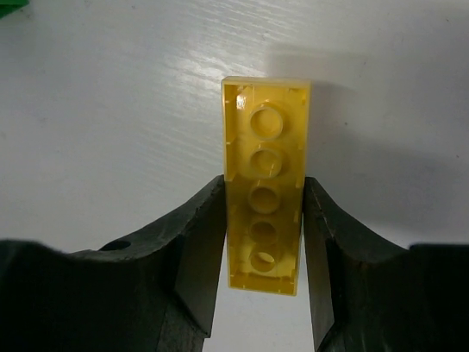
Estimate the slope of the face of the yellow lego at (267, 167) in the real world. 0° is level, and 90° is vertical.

4 degrees

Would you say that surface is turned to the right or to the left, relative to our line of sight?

Left

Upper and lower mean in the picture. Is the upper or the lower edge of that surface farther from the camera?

Lower

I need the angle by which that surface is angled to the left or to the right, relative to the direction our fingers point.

Left by 10 degrees

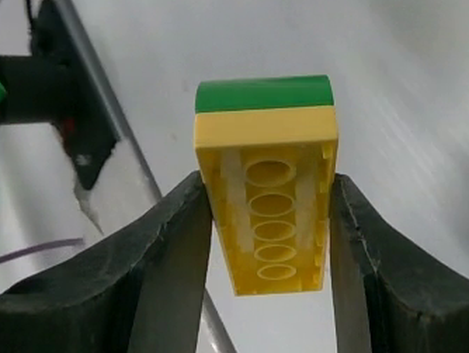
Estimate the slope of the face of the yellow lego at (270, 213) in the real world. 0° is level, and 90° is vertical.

66 degrees

